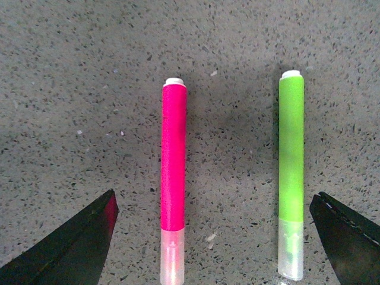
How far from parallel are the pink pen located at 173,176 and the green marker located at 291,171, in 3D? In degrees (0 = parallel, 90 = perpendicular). 1°.
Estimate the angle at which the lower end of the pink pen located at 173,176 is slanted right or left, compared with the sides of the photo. 1° left.
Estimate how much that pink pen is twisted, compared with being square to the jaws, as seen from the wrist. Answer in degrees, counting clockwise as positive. 0
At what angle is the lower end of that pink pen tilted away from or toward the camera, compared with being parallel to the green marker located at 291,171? 1° away from the camera.
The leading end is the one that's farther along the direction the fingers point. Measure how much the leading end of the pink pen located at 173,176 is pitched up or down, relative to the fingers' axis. 58° up.
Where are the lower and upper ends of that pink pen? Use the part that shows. 171,284 and 175,78
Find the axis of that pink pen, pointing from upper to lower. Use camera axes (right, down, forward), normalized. (-0.02, 1.00, -0.05)
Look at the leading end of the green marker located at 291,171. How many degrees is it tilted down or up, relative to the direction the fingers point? 57° up.
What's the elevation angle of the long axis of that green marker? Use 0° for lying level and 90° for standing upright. 1°.
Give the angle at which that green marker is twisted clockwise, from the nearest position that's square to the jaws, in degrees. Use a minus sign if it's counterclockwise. 0
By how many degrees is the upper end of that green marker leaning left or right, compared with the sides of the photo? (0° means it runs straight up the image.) 0°.
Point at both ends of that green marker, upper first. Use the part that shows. 291,70 and 291,279
